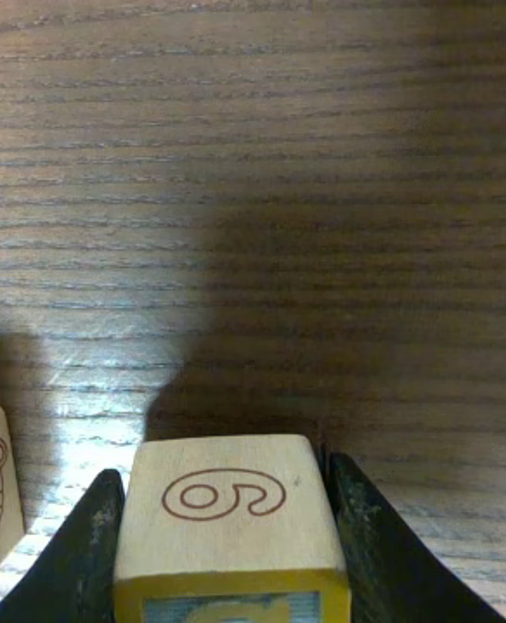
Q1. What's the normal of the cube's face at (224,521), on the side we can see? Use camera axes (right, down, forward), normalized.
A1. x=-0.02, y=-0.93, z=-0.36

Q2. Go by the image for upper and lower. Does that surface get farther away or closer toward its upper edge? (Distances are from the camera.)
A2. Farther away

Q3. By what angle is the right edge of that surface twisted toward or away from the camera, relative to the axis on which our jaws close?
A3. Toward by 3 degrees

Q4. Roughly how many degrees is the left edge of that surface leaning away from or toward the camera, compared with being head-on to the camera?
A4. Away by 3 degrees

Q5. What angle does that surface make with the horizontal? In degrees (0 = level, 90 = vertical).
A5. 76 degrees

